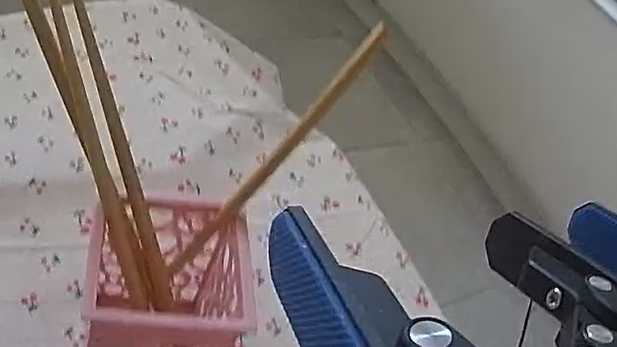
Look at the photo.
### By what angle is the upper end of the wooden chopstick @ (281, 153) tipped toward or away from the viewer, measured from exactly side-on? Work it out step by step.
Ends: upper (386, 26); lower (167, 273)
Axis, lower to upper (right, down, forward): x=0.67, y=-0.73, z=-0.16
Result: toward by 10 degrees

